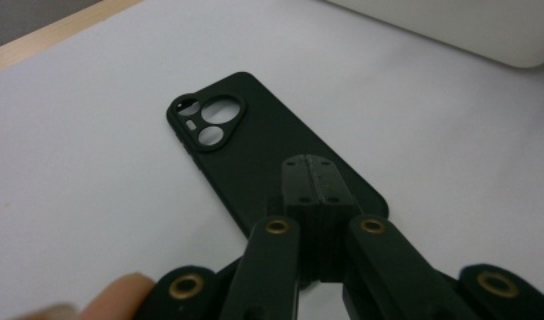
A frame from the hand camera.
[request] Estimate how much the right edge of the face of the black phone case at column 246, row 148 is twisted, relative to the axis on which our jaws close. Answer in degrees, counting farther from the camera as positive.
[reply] -3
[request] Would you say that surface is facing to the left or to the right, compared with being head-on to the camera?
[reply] Left.
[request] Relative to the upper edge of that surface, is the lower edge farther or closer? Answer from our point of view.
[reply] Closer.
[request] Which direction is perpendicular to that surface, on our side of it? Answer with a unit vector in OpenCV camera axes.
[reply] (-0.08, -0.56, -0.83)
